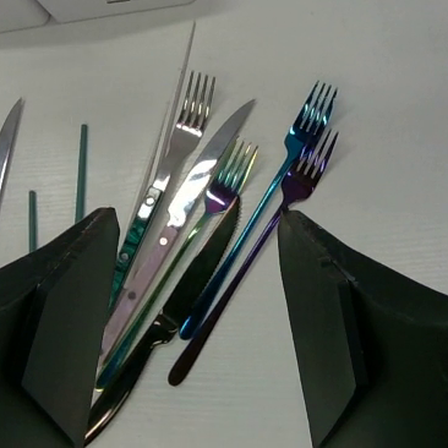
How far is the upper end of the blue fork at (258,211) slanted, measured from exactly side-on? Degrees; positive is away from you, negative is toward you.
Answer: 7
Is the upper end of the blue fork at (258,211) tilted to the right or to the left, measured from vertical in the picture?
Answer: to the right
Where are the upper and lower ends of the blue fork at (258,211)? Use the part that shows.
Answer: (331,85) and (183,339)
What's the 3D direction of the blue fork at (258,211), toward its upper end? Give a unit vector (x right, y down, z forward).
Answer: x=0.51, y=-0.86, z=0.05
